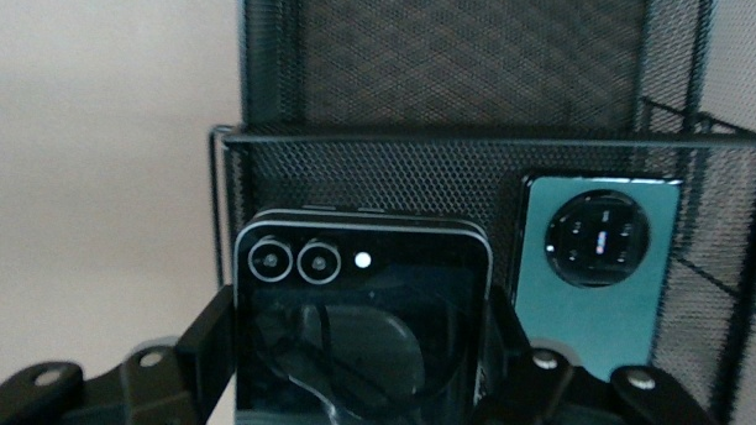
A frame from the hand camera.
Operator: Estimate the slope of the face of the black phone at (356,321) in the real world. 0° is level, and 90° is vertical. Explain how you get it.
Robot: Normal (right, down, forward): (-0.04, 0.29, -0.95)
Up: (0.00, 0.37, -0.93)
Result: 5°
